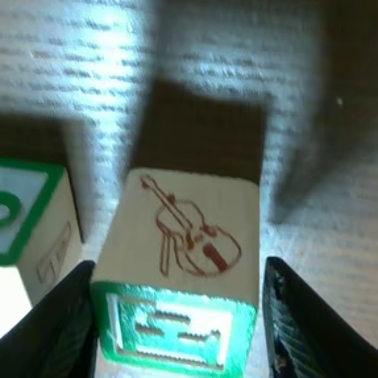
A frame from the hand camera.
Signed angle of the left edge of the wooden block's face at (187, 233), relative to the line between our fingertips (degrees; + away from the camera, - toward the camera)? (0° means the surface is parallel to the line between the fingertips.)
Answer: 0
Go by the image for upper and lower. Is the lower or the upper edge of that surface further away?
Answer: the upper edge
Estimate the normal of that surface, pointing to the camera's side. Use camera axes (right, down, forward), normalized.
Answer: [0.02, -0.69, -0.72]
